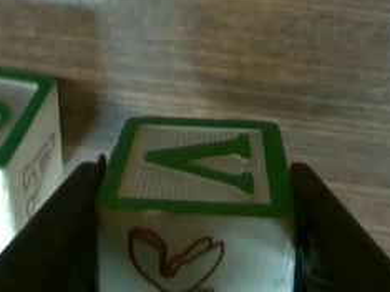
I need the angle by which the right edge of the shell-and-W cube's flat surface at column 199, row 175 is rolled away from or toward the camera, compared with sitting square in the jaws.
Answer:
Away from the camera by 1 deg
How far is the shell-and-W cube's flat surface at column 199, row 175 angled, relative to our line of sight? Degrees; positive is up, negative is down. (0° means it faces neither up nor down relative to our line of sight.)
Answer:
56
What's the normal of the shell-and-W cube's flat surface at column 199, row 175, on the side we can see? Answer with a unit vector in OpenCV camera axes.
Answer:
x=0.03, y=-0.86, z=-0.51
